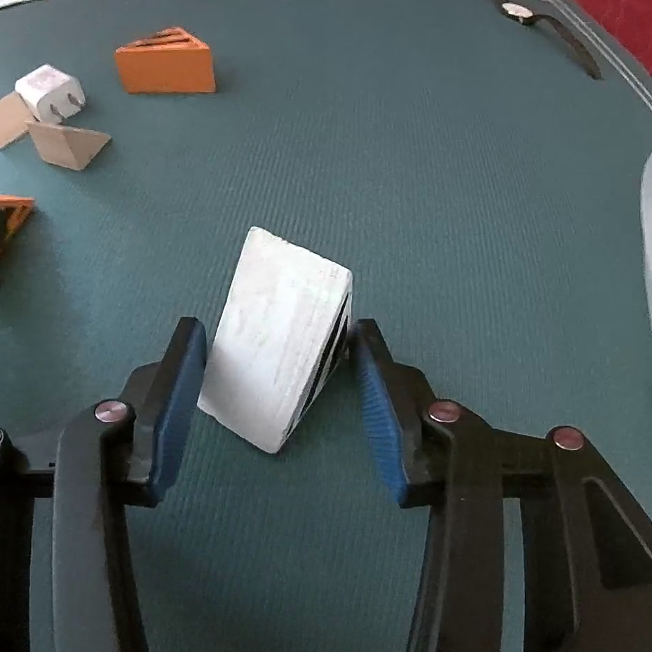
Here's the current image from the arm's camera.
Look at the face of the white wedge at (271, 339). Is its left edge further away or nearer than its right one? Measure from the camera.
further away
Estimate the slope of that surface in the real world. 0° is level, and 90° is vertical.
44 degrees
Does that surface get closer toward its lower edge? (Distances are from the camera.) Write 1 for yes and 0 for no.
0
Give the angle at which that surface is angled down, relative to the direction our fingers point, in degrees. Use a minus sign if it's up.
-17
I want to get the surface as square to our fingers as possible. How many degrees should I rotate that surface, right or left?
turn it right by 27 degrees
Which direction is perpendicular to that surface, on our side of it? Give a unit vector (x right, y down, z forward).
x=-0.32, y=0.19, z=-0.93
